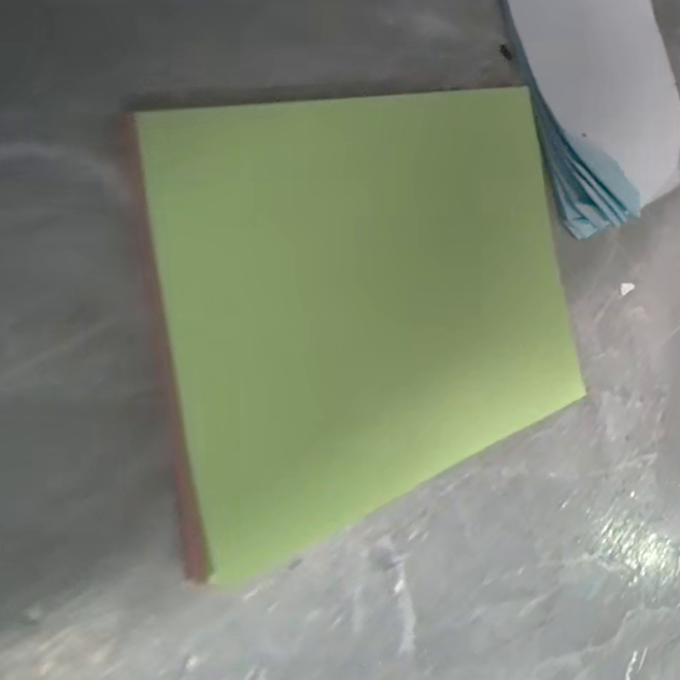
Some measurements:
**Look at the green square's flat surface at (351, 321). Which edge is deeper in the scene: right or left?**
Right

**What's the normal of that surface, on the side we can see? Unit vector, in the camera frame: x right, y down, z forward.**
[0.54, 0.13, -0.83]

